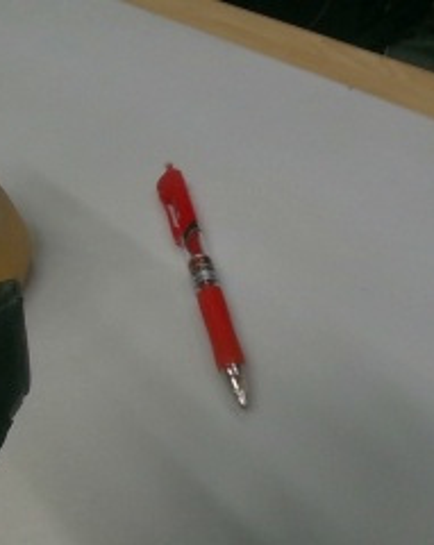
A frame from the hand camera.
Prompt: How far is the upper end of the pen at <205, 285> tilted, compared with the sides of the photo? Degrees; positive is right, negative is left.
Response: -19

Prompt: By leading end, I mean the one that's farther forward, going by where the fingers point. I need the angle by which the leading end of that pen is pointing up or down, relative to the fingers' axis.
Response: 29 deg up

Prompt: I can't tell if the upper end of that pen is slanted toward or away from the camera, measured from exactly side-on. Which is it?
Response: away

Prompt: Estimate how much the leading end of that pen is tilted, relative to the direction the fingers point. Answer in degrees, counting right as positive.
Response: -17

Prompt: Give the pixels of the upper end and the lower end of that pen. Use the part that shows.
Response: <165, 165> and <246, 406>

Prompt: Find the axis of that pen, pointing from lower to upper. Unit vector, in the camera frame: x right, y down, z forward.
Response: (-0.26, -0.71, 0.66)

